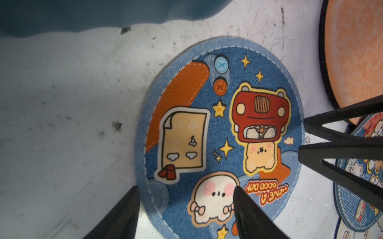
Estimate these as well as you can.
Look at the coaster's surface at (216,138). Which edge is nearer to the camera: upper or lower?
Upper.
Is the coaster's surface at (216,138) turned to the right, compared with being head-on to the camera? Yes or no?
Yes.
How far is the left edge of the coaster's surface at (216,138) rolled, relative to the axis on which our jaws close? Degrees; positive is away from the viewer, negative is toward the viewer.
-19
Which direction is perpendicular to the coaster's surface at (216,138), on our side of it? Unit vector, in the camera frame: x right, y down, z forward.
x=0.35, y=0.07, z=-0.94
